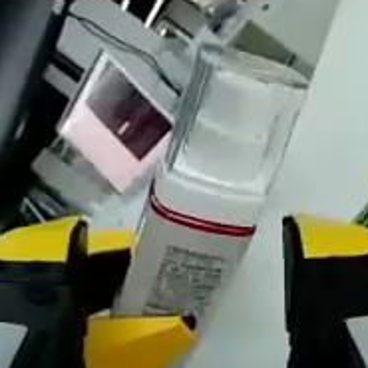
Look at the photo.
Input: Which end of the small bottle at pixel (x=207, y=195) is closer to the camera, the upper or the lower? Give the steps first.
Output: Ends: lower (x=154, y=330); upper (x=255, y=57)
Axis, upper to lower (right, down, forward): [-0.30, 0.88, 0.37]
Result: upper
